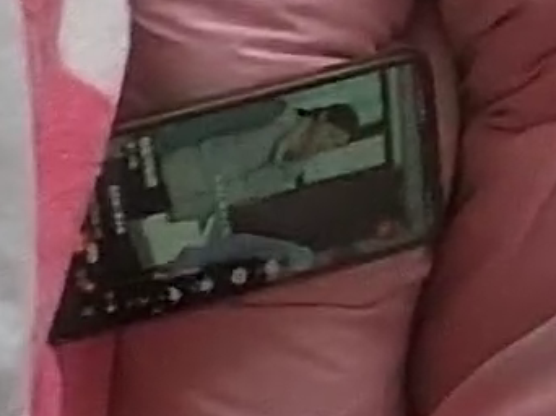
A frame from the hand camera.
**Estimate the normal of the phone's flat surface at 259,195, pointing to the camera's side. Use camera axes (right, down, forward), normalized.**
(0.36, 0.28, -0.89)

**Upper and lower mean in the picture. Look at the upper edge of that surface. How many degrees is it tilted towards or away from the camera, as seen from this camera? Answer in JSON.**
{"direction": "towards", "degrees": 17}

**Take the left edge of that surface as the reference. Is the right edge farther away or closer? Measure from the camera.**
farther away

